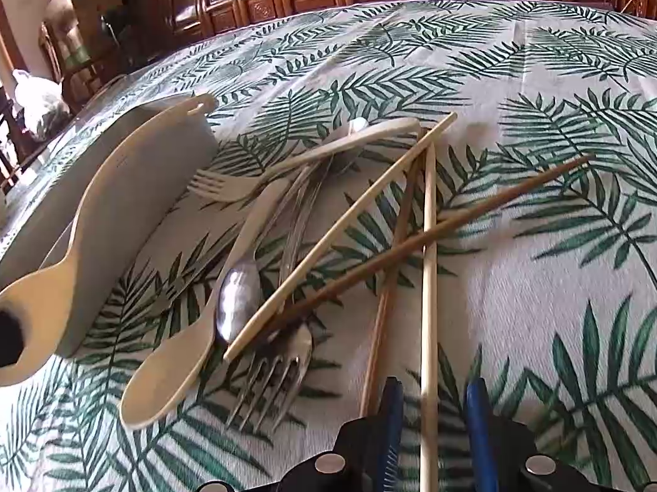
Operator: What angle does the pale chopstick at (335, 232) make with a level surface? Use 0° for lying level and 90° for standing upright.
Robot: 2°
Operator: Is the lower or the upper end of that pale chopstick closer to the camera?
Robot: the lower end
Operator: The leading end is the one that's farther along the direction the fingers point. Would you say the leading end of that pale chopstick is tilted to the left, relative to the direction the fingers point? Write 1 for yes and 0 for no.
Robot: 0
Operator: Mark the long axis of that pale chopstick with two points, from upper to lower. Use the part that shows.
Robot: (455, 113) and (226, 362)
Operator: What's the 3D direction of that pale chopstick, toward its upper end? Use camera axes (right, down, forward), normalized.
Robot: [0.60, -0.67, 0.44]
